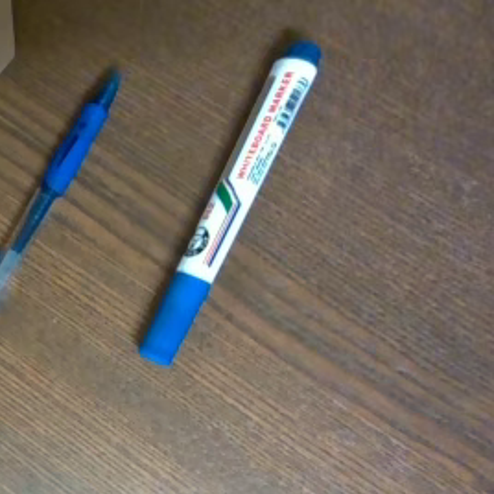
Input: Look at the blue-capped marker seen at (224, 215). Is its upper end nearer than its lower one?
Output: Nope
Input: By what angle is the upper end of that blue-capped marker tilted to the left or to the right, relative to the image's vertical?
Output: 26° to the right
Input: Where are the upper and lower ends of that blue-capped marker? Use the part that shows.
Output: (310, 42) and (152, 361)
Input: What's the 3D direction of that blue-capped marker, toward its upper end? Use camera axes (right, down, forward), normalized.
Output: [0.38, -0.90, 0.22]
